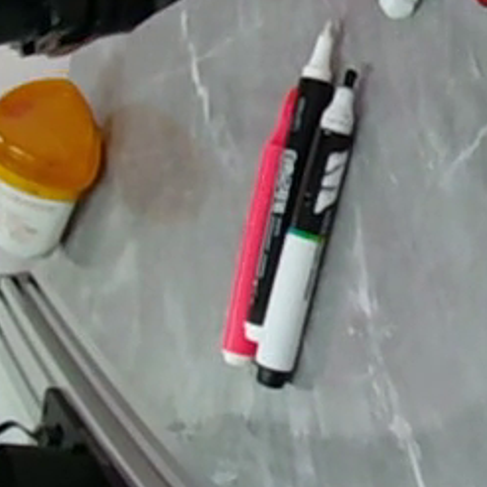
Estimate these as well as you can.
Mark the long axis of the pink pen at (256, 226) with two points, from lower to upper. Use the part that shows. (227, 364) and (290, 88)
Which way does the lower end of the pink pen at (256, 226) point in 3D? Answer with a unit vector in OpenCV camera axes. (-0.23, 0.97, 0.03)
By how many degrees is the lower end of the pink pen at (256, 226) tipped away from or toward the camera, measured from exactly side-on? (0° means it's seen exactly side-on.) 0 degrees
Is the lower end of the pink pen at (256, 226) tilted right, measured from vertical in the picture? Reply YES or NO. NO
